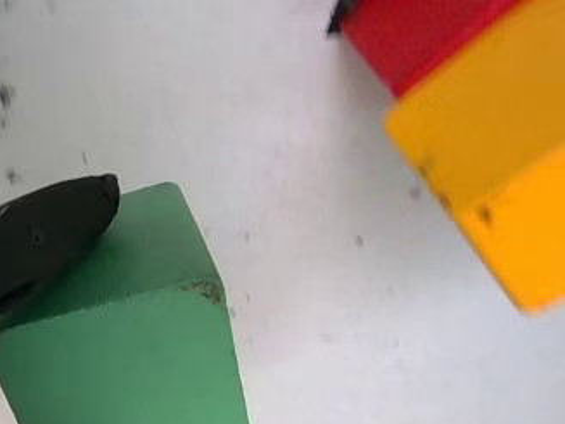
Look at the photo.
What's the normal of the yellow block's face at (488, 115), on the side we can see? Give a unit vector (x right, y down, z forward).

[-0.54, -0.55, -0.63]

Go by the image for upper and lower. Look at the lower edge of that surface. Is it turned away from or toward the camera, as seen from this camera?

Toward.

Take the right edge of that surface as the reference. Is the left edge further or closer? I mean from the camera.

Further.

